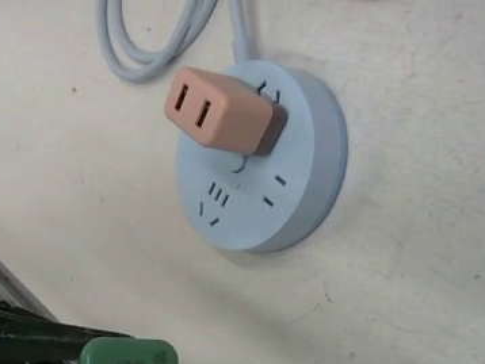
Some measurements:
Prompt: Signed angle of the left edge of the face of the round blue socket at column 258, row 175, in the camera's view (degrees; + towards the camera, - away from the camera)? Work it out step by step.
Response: Normal (right, down, forward): (-0.67, -0.08, -0.74)
Result: -40

